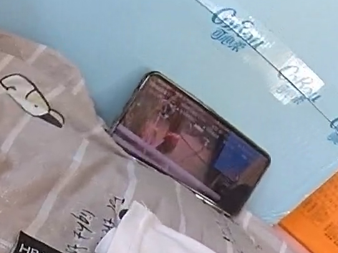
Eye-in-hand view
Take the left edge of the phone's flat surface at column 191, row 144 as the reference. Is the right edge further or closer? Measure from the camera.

further

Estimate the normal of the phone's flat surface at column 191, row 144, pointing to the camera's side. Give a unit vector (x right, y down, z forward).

x=0.44, y=0.04, z=-0.90

